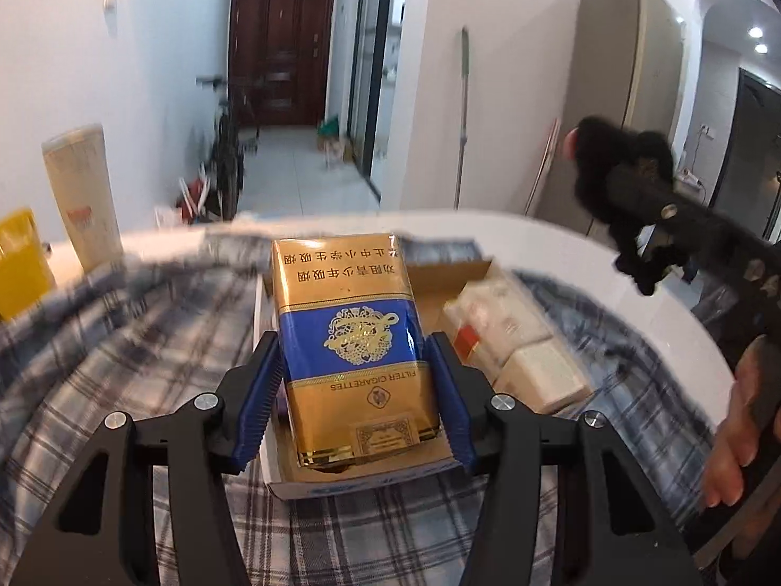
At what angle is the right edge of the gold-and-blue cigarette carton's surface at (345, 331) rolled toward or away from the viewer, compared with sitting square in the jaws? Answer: away from the viewer by 5°
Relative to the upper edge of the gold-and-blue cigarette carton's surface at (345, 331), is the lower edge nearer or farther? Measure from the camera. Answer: nearer
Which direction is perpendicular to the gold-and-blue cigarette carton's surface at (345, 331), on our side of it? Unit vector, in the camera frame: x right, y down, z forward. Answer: x=0.19, y=-0.43, z=-0.88
